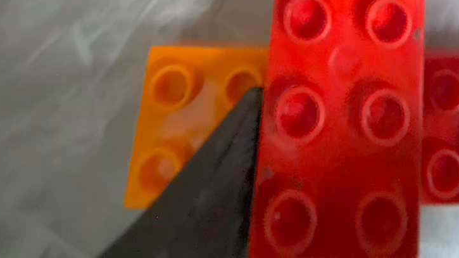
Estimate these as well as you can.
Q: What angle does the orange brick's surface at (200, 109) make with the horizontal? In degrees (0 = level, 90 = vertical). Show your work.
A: Normal (right, down, forward): [-0.29, 0.14, -0.95]
Up: [-0.23, 0.22, -0.95]
Result: 5°
